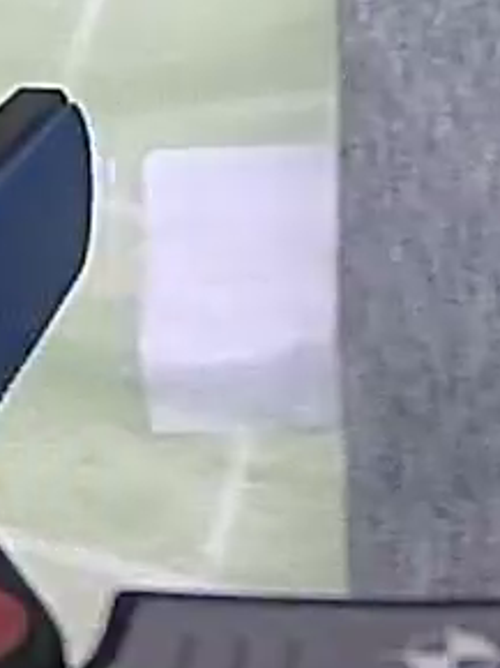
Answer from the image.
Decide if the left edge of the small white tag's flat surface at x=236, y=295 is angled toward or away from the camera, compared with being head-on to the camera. away
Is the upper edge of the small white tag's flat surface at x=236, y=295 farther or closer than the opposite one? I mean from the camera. farther
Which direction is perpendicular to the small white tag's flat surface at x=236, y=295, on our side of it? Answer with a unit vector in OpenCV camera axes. x=-0.25, y=-0.23, z=-0.94
